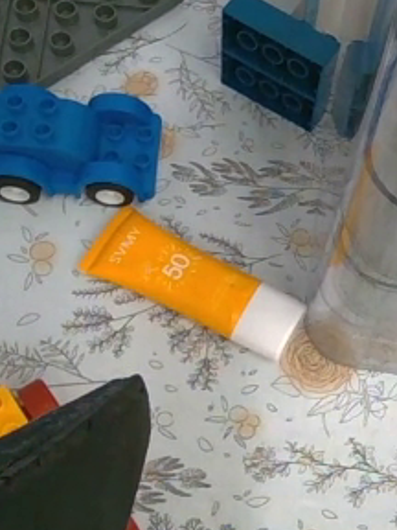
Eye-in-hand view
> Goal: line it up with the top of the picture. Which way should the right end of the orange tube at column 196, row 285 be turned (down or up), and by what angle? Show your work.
Ends: right column 292, row 334; left column 95, row 235
Result: turn it 27 degrees up
